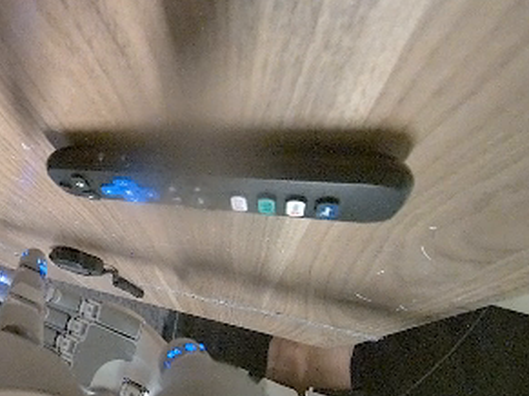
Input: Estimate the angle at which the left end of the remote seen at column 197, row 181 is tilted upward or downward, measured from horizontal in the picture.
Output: Up by 3°.
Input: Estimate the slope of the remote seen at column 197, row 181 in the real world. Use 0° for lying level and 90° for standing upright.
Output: 1°.
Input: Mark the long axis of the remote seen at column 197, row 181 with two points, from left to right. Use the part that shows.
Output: column 47, row 174 and column 410, row 191
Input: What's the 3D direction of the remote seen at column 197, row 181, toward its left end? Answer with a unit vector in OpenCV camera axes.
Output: [-1.00, -0.08, 0.05]
